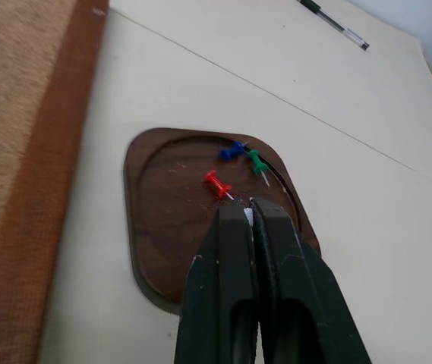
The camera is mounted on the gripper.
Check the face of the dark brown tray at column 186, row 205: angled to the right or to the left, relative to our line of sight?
to the right
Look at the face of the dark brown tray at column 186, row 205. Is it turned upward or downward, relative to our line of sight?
upward
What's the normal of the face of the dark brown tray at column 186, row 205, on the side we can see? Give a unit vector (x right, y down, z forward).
x=0.43, y=-0.55, z=-0.71
